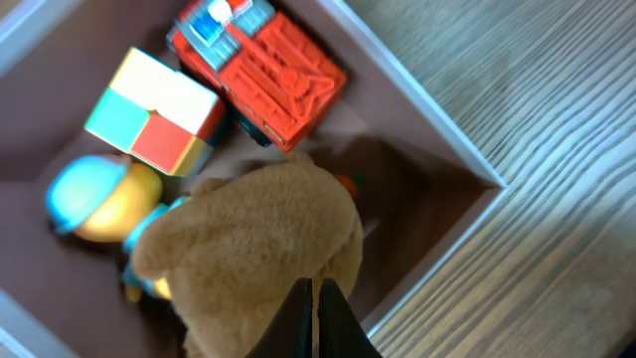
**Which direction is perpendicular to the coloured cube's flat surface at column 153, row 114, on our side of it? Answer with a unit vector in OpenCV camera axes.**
(0.10, 0.04, -0.99)

